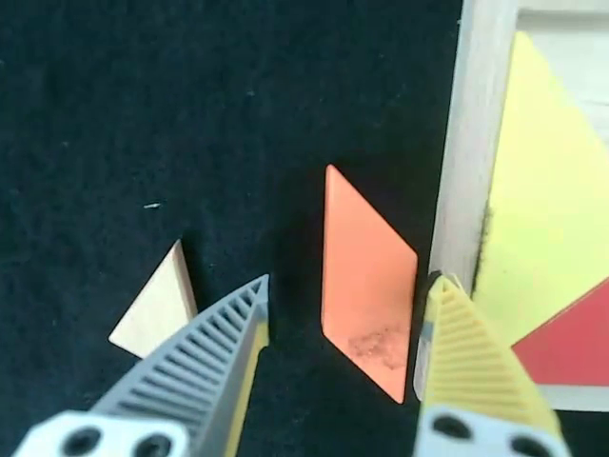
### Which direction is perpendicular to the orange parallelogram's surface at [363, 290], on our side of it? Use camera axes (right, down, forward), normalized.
x=0.01, y=0.29, z=-0.96

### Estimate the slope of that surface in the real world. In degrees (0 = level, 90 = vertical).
2 deg

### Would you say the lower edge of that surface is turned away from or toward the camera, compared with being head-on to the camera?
Away

